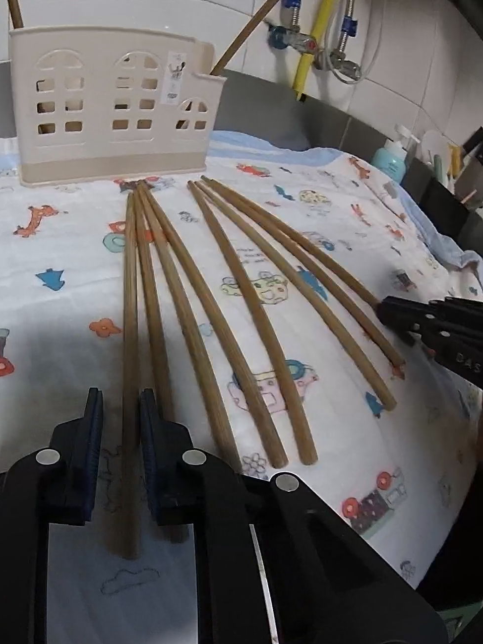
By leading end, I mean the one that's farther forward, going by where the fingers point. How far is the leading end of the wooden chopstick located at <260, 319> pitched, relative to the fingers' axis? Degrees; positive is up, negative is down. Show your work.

Ends: upper <188, 182>; lower <311, 464>
Axis, lower to upper (right, down, forward): [-0.33, -0.80, 0.50]
Fingers: [-0.38, -0.27, 0.89]
Result: 38

